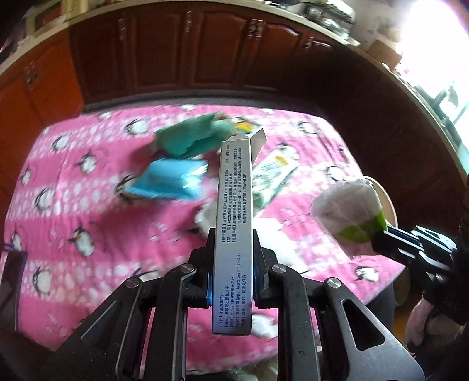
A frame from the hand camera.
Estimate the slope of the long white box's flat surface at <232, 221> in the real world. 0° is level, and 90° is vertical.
18 degrees
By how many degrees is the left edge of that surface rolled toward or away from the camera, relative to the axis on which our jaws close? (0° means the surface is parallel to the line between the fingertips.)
away from the camera by 8 degrees
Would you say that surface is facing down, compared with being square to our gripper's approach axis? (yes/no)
no
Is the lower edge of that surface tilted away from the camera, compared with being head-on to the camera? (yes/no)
no
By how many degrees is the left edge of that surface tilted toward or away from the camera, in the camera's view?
away from the camera by 7 degrees
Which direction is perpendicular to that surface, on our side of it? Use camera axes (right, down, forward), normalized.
[-0.11, -0.46, -0.88]
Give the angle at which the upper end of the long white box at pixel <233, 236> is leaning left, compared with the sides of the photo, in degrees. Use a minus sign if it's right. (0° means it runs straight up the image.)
-2
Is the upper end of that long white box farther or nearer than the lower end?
farther
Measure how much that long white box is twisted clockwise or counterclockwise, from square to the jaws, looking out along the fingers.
clockwise by 3 degrees
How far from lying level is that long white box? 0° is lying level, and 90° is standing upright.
2 degrees
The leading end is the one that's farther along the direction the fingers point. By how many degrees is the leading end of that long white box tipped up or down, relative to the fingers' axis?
up by 47 degrees
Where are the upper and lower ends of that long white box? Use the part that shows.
<236, 135> and <229, 335>
